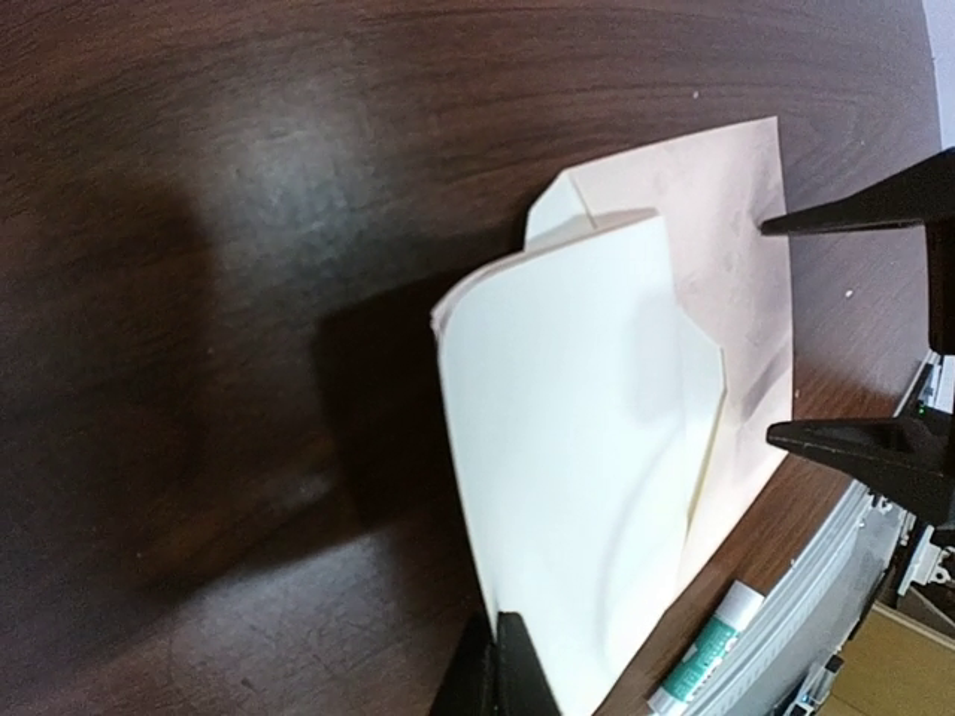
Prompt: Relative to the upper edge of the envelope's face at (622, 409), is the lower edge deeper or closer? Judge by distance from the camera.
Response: Deeper.

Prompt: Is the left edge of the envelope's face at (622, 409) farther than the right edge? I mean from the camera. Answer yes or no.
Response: No.

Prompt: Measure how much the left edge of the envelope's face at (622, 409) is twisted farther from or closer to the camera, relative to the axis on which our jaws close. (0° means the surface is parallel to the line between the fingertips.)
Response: 38 degrees closer.

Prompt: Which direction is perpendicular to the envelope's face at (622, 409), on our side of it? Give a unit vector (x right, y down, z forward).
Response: [0.59, 0.17, -0.79]

